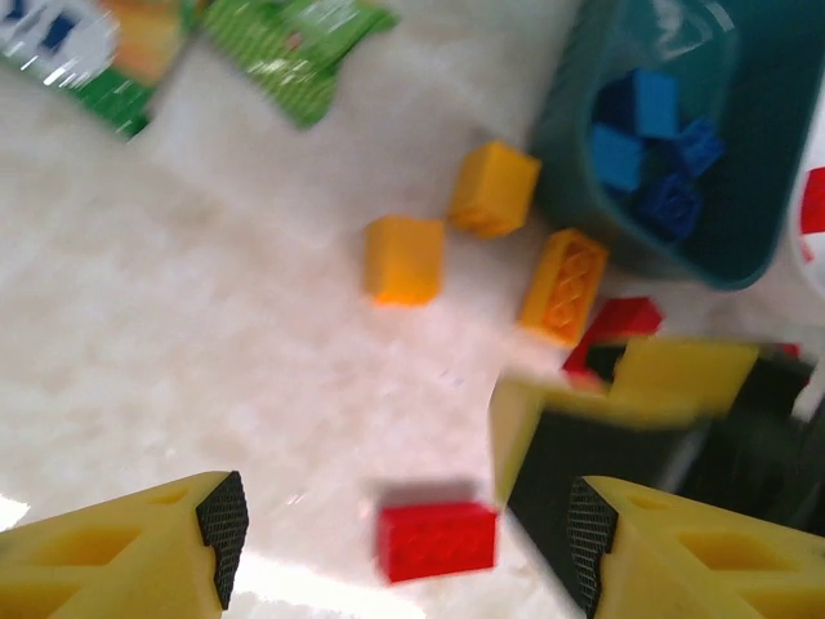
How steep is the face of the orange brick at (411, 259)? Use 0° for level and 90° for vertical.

0°

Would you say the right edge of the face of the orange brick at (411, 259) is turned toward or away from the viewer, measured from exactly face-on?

away

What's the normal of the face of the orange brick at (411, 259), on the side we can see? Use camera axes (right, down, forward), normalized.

(0.40, -0.02, -0.92)

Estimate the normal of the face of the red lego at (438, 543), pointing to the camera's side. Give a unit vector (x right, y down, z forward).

(0.42, -0.01, -0.91)

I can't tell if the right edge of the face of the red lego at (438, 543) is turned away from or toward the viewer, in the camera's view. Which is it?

away

